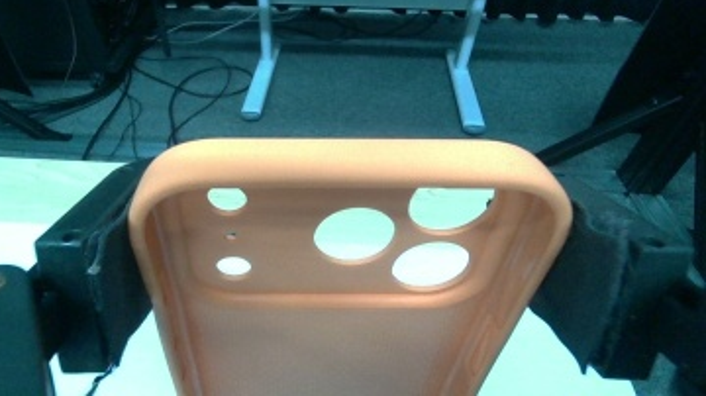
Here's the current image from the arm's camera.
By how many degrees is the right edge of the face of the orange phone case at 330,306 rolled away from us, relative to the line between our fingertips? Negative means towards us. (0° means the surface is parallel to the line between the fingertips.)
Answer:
0
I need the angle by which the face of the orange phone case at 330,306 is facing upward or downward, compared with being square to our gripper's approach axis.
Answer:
11° down
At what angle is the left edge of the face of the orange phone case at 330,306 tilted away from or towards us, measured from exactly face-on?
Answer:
6° towards
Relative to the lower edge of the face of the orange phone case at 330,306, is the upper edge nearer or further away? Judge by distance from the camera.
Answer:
Nearer
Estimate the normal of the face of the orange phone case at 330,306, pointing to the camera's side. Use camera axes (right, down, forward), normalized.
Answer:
[0.12, 0.55, -0.83]
